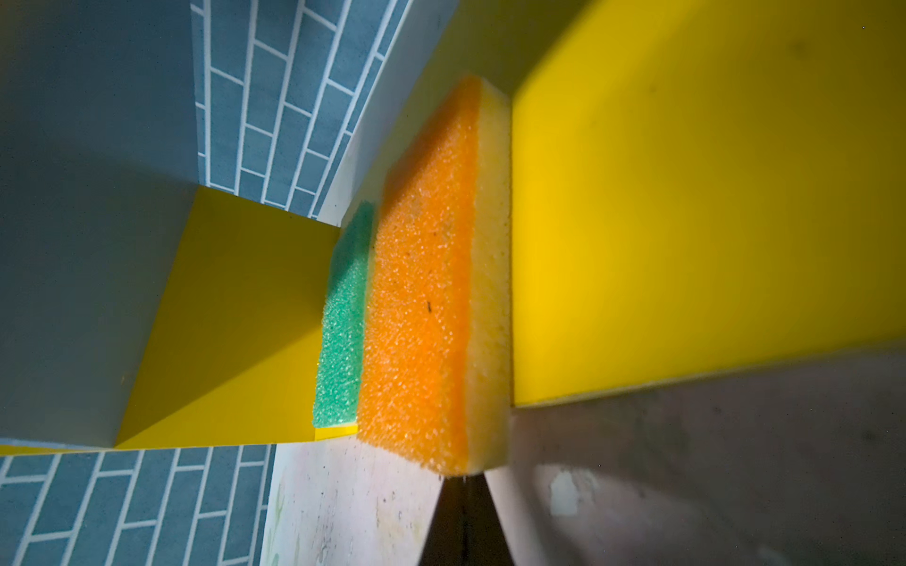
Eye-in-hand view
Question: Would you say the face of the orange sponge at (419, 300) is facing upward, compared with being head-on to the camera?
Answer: yes

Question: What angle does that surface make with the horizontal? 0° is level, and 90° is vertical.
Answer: 3°

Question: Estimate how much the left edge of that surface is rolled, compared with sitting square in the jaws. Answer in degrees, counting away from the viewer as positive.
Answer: 56

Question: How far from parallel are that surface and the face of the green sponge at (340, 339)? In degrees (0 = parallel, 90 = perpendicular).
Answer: 2°

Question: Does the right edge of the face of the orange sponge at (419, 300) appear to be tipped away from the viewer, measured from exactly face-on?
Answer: no

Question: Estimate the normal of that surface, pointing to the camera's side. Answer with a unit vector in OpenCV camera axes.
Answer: [-0.83, -0.22, -0.50]

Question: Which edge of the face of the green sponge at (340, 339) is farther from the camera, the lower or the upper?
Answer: the upper edge

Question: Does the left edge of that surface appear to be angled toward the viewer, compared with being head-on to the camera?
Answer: no

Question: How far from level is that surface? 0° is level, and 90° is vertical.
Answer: 2°

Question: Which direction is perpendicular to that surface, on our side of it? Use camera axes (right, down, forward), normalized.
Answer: [-0.82, -0.21, -0.53]

